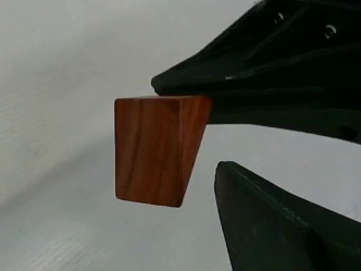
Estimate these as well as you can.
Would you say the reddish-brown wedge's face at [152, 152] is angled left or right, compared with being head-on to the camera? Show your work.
Normal (right, down, forward): x=-0.30, y=0.08, z=-0.95
Result: left
